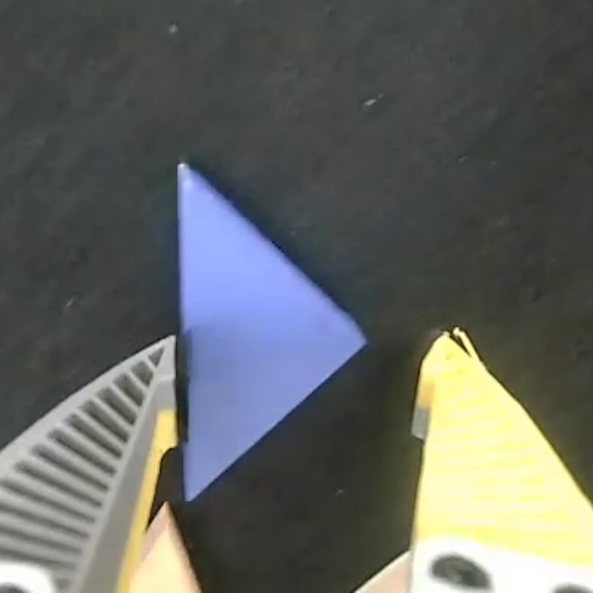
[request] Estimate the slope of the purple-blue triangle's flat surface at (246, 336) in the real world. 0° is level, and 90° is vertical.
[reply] 3 degrees.
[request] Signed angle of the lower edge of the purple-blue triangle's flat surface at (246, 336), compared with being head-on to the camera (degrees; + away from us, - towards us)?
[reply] 28
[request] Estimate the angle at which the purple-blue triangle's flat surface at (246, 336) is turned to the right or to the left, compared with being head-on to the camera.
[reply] To the right by 5 degrees.
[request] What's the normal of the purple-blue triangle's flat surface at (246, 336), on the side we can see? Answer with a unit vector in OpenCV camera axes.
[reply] x=0.15, y=0.41, z=-0.90
